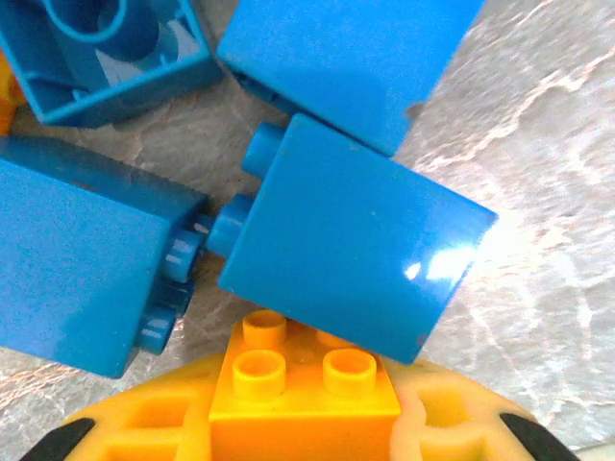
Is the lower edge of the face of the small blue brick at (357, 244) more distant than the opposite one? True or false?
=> True
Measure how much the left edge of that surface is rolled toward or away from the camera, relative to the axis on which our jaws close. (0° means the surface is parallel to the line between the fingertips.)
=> 5 deg toward the camera
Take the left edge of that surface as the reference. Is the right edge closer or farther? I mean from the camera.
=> Farther
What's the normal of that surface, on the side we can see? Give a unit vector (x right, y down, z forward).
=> [0.07, 0.21, -0.98]
